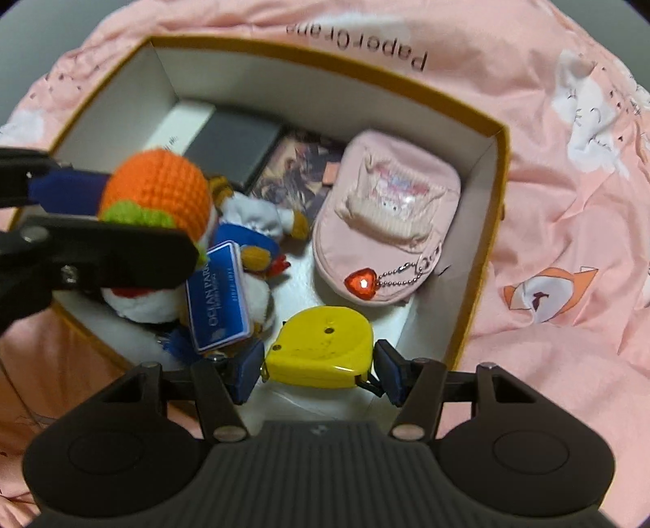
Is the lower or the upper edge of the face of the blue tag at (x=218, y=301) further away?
The upper edge.

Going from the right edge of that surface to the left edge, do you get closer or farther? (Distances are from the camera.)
Farther.

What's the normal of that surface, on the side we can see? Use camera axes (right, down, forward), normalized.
x=-0.13, y=-0.40, z=-0.91

